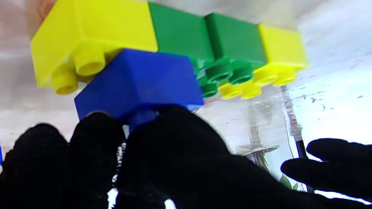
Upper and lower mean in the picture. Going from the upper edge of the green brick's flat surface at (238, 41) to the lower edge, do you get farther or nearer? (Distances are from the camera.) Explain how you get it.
Normal (right, down, forward): x=0.77, y=-0.32, z=-0.56
Result: Nearer
